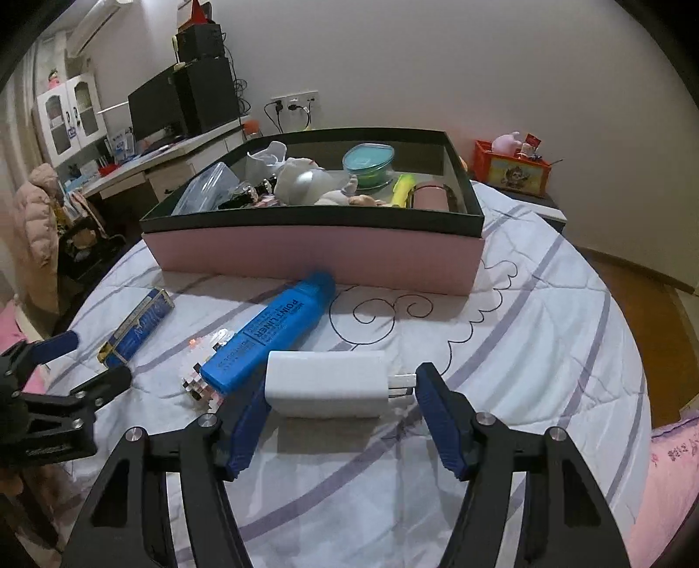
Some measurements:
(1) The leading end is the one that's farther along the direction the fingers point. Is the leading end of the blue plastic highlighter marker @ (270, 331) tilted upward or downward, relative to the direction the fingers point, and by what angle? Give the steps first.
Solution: Ends: right (333, 278); left (209, 385)
Axis, left to right (right, down, forward): x=0.48, y=-0.44, z=0.76
Fingers: x=-0.02, y=-0.20, z=0.98
Result: Upward by 19 degrees
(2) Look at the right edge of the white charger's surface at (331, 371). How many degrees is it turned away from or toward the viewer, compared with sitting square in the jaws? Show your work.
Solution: Normal (right, down, forward): x=-0.01, y=-0.60, z=-0.80
Line between the fingertips: x=1.00, y=0.00, z=0.02
Result: Toward the viewer by 2 degrees
